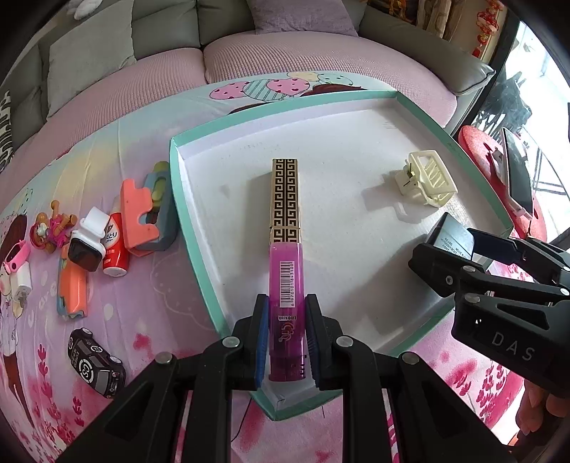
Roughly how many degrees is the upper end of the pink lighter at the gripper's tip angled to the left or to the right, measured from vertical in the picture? to the left by 1°
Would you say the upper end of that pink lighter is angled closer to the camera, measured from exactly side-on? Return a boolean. false
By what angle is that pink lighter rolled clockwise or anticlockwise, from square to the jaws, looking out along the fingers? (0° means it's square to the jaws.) 0°
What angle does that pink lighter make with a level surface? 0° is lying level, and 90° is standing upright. 6°
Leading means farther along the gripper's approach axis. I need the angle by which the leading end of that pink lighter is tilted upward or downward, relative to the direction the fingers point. upward by 46°
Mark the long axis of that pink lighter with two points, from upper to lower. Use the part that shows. 284,159 and 287,381
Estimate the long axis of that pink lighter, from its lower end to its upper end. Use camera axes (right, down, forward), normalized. [-0.01, -0.85, 0.53]
